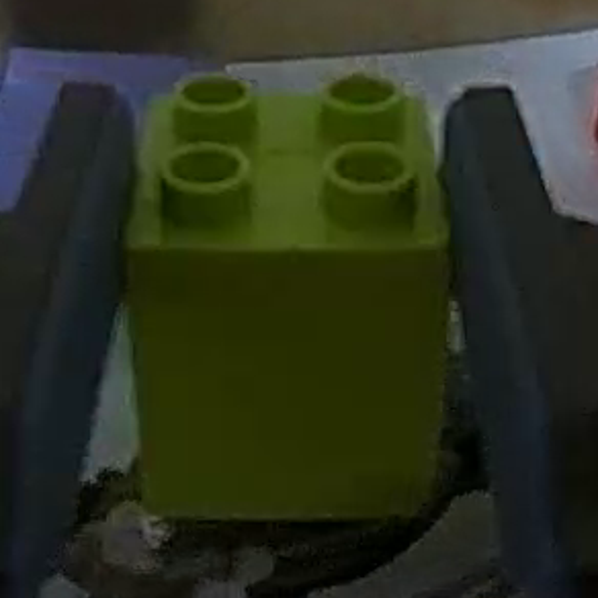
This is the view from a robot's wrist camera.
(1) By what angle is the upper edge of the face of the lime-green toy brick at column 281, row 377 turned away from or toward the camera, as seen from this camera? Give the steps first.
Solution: Normal (right, down, forward): (-0.03, 0.70, -0.72)
Result: toward the camera by 48 deg
